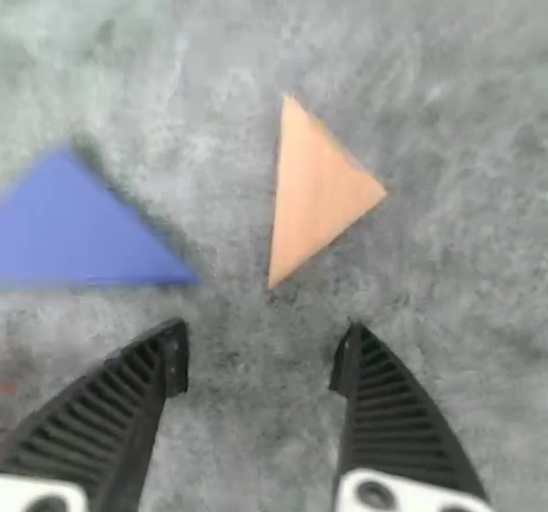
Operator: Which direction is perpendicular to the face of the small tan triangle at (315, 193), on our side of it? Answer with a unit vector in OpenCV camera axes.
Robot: (-0.03, -0.05, -1.00)
